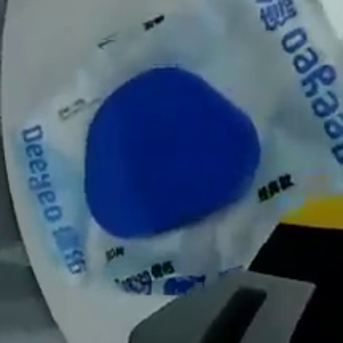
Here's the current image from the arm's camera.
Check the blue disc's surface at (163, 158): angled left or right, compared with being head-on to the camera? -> left
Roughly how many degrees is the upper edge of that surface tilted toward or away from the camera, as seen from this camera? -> 1 deg toward the camera
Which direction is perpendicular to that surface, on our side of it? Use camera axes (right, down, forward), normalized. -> (-0.54, 0.06, -0.84)
